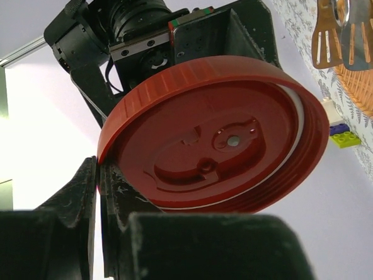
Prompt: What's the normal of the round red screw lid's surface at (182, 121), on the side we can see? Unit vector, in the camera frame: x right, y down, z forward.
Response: [0.31, 0.63, -0.71]

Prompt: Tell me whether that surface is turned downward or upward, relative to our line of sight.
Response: downward

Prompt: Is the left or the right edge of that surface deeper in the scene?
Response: the right edge

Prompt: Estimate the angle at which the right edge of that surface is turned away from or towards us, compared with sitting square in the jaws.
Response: away from us by 6 degrees

